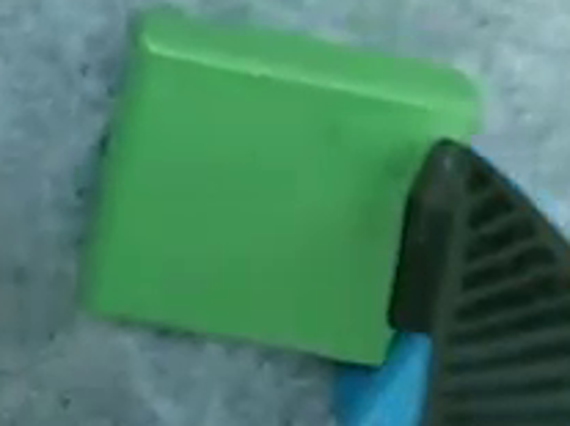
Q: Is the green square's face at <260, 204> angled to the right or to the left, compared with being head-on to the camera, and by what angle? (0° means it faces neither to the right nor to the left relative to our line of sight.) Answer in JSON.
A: {"direction": "right", "degrees": 7}
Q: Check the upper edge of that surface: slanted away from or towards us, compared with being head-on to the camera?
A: Towards.
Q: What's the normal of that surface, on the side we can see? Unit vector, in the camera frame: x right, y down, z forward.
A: [0.12, 0.57, -0.82]
